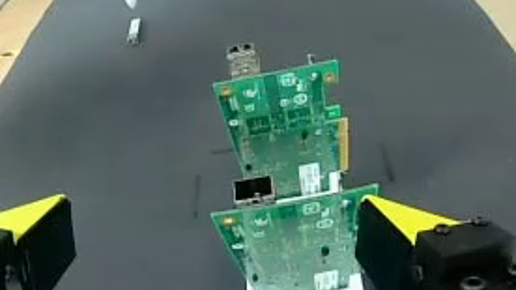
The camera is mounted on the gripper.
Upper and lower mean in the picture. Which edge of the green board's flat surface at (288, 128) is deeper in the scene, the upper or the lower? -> Lower.
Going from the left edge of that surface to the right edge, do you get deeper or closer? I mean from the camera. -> Deeper.
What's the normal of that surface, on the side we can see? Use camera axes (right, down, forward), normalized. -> [0.08, 0.76, -0.65]
